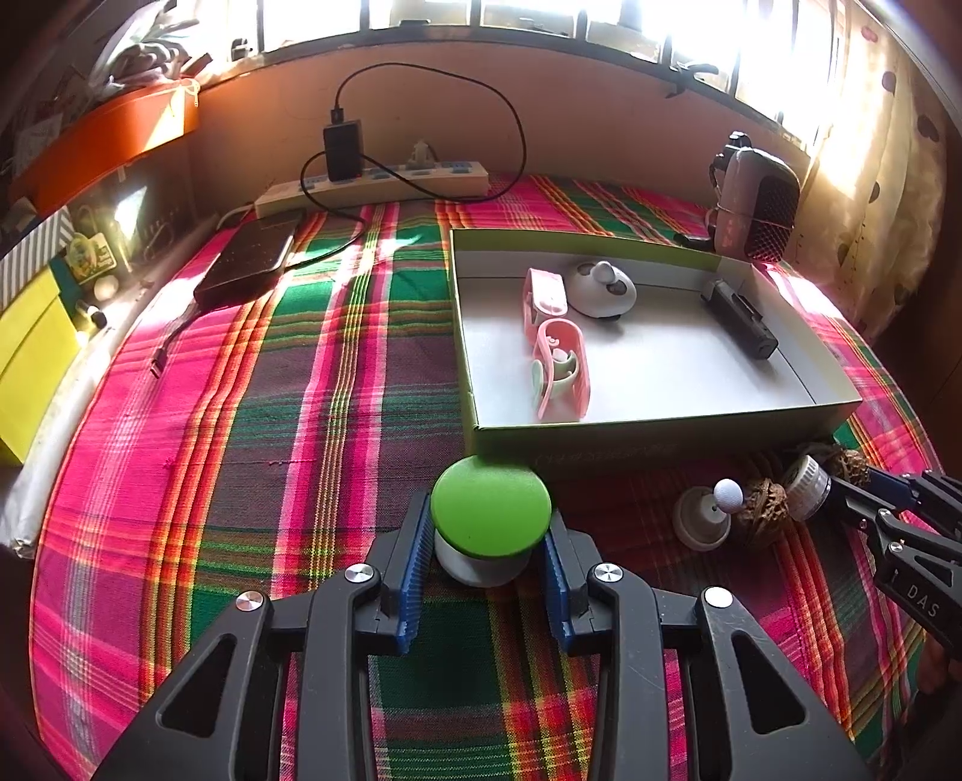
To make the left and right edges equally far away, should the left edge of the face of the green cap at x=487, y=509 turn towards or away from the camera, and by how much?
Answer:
Turn it 4° away from the camera
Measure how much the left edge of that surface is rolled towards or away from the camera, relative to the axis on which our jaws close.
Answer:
2° towards
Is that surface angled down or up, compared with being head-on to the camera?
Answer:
Up
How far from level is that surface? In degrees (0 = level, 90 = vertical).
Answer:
4°
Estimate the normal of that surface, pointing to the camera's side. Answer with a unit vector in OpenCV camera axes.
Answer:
(0.04, -0.73, -0.68)
